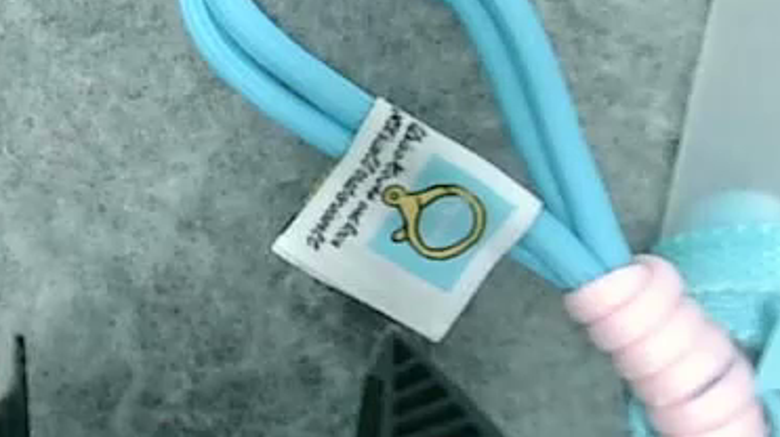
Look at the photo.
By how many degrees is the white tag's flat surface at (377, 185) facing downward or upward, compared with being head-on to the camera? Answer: down by 1 degree
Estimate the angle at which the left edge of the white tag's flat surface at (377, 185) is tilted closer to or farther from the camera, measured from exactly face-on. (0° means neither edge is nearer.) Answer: closer by 7 degrees
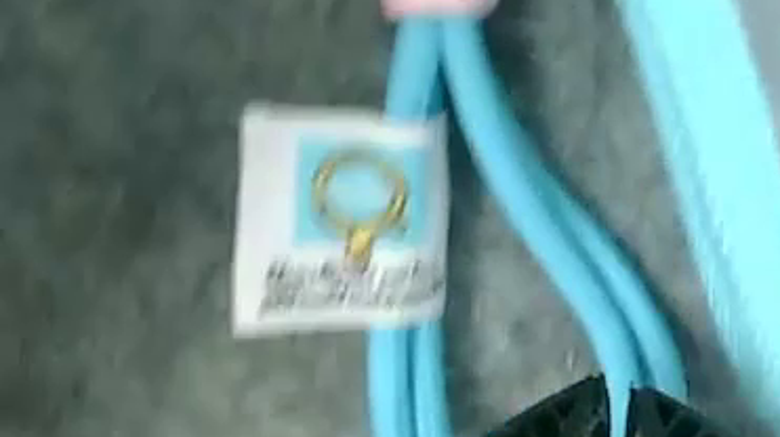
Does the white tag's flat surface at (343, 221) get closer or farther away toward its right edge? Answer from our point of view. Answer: closer
